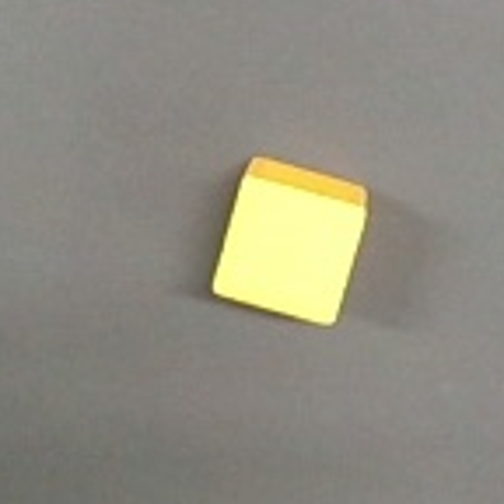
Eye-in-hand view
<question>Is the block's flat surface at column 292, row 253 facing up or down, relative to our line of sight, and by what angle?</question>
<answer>Down by 11°</answer>
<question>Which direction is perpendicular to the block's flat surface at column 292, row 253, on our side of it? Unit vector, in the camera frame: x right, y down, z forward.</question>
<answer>[-0.05, 0.19, -0.98]</answer>
